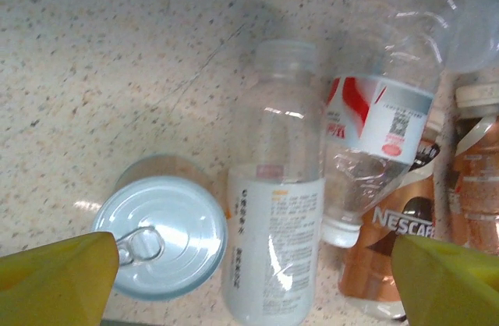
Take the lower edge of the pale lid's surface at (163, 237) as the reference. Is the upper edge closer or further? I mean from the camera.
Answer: closer
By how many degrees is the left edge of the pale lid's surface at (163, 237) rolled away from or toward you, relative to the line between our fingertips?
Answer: toward me by 14°
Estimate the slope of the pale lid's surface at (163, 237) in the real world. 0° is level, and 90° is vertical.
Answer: 0°
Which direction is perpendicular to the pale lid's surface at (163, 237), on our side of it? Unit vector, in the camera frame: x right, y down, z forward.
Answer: x=0.22, y=0.23, z=-0.95
